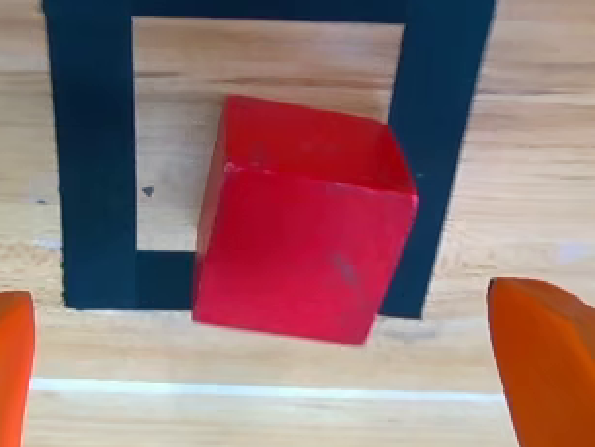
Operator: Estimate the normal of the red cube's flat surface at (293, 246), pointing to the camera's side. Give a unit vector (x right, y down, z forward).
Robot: [0.09, 0.50, -0.86]
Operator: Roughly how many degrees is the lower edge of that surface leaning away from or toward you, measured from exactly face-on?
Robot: away by 32 deg
